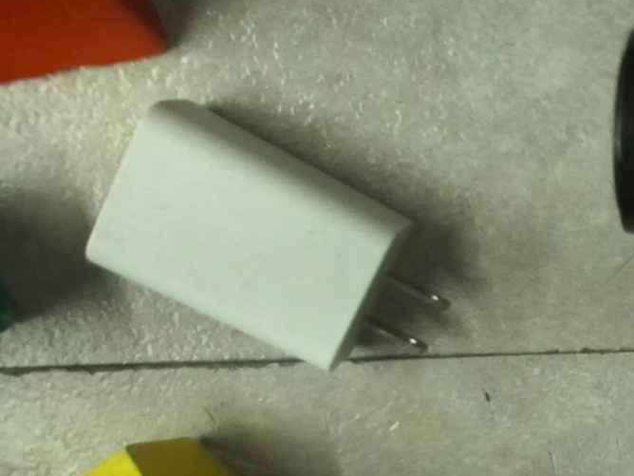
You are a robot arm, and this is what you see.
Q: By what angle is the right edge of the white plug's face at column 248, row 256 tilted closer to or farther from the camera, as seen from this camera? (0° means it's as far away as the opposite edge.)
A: 19 deg closer to the camera
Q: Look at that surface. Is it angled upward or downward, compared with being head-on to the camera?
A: downward
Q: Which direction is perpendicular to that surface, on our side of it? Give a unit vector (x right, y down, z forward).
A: x=-0.27, y=0.15, z=-0.95
